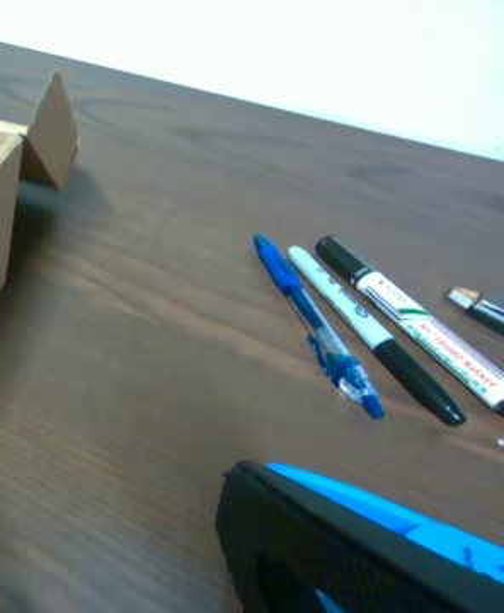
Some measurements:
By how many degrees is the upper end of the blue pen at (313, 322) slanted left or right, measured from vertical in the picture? left by 33 deg
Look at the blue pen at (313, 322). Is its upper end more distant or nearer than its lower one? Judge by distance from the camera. more distant
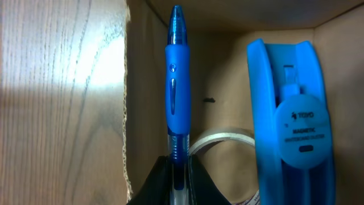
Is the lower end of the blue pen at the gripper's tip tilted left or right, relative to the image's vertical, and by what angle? 0 deg
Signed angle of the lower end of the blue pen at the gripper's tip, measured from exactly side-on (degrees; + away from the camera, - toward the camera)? 7
